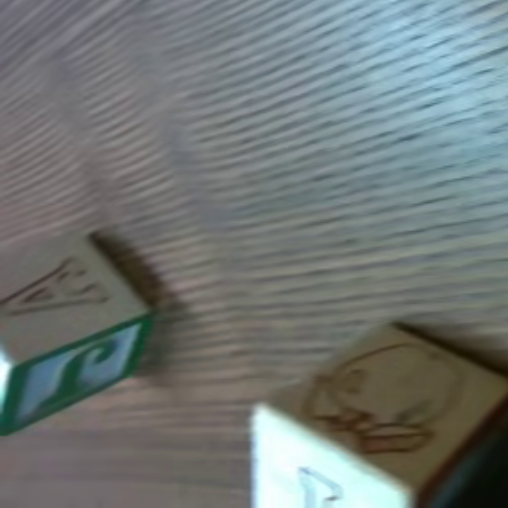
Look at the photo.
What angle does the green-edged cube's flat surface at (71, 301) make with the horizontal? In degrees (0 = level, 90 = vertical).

88 degrees.

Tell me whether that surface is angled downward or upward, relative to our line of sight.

Up.

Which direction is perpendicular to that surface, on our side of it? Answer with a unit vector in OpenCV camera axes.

(0.23, -0.66, -0.72)

